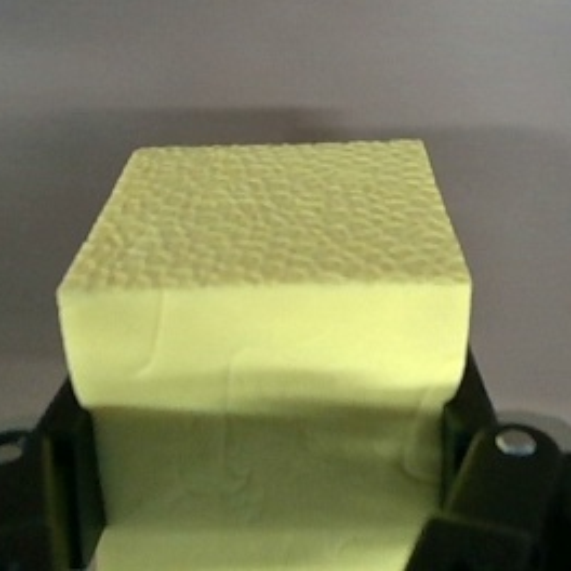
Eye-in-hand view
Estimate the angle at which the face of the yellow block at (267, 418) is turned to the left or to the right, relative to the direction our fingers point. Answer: 0 degrees
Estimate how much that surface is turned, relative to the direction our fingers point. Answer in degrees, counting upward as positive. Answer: -6
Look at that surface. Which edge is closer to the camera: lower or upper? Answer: upper
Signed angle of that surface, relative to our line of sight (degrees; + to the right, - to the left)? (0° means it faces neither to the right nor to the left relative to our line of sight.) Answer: -4
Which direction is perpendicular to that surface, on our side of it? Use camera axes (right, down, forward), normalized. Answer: [-0.04, 0.46, -0.89]
